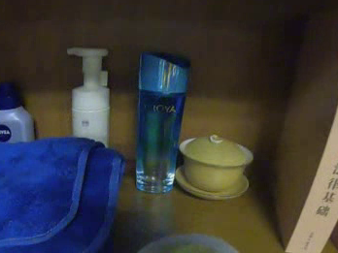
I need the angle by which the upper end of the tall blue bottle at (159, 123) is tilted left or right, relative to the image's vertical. Right by 4°
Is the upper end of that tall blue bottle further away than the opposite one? No
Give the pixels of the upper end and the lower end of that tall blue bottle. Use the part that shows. (165, 53) and (155, 193)
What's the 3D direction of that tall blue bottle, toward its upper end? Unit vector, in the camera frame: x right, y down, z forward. (0.06, -0.94, -0.34)
